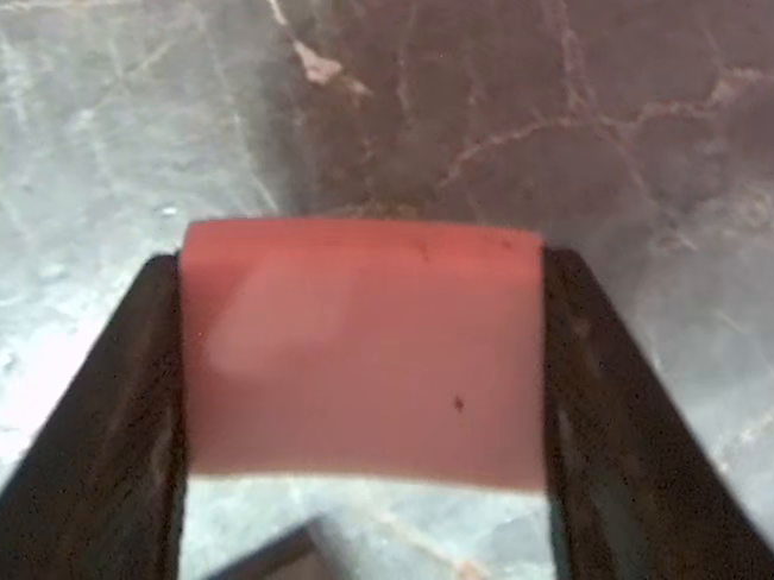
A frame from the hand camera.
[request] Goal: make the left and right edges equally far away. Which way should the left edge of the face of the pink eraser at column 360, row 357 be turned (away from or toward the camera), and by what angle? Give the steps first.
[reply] Normal (right, down, forward): [0.00, 0.36, -0.93]
Result: turn it 2° toward the camera
